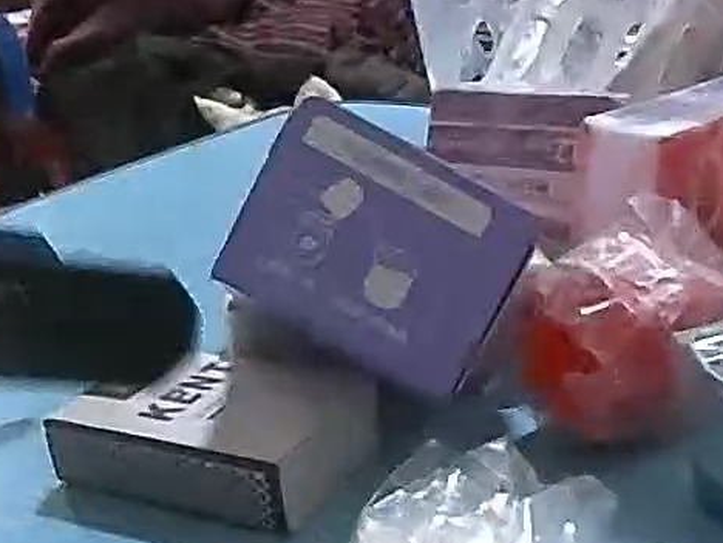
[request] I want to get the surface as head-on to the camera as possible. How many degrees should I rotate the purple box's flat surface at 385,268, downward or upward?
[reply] Turn it 3 deg up
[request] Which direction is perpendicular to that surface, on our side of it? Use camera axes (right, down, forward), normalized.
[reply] (-0.01, 0.06, -1.00)
